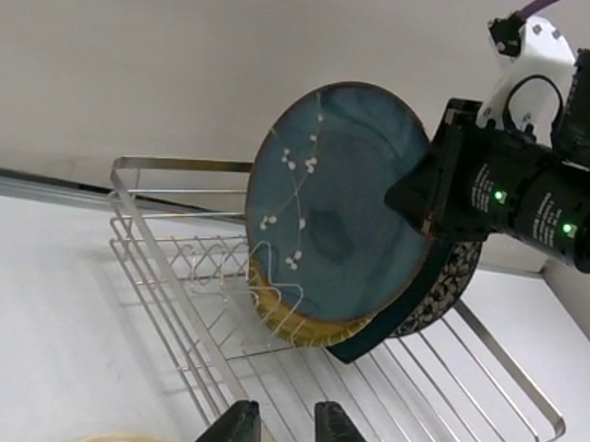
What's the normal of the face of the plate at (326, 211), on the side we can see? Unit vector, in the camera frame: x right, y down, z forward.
[-0.58, 0.03, -0.81]
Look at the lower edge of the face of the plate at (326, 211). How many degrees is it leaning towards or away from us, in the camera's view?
away from us by 1°
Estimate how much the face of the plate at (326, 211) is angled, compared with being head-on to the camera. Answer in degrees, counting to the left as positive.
32
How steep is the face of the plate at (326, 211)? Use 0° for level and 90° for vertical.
81°
